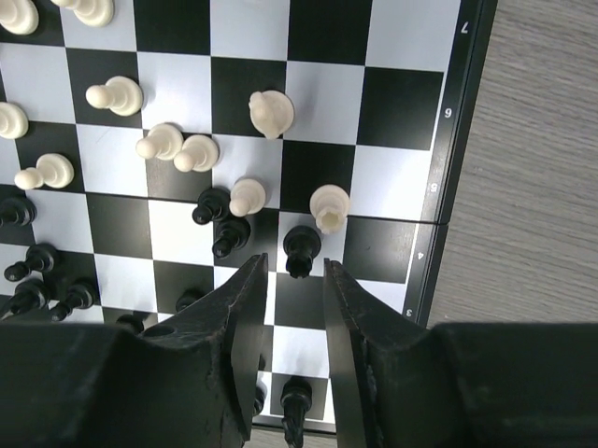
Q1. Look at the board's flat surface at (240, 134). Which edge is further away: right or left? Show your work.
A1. Normal (right, down, forward): x=-0.08, y=0.34, z=-0.94
Result: left

